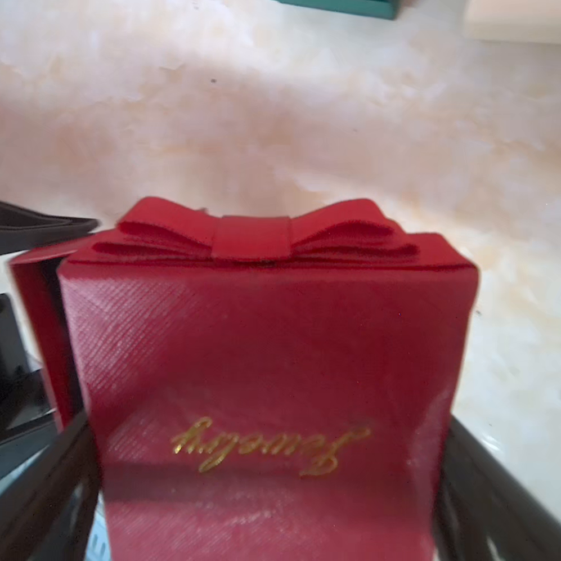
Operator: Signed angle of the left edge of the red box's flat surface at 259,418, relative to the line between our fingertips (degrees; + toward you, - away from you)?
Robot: -2
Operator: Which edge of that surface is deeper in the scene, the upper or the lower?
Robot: The lower edge
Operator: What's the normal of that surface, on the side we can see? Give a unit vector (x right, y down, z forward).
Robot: [0.01, 0.39, -0.92]
